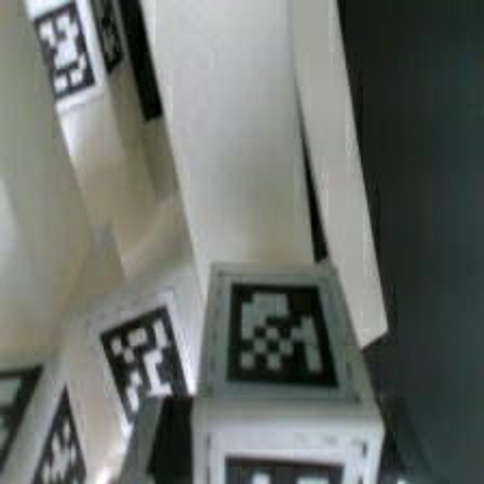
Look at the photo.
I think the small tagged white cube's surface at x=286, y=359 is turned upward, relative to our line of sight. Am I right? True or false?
true

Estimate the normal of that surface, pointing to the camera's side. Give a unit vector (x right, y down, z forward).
[0.03, -0.87, -0.49]

